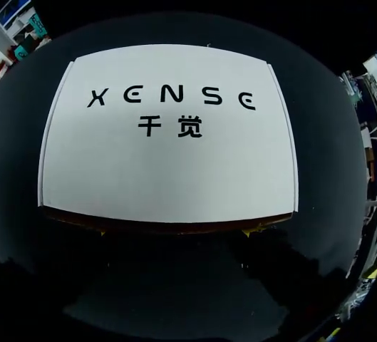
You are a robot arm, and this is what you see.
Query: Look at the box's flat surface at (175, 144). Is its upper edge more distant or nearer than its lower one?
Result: more distant
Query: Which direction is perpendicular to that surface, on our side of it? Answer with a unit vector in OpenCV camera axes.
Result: [0.14, -0.11, -0.98]
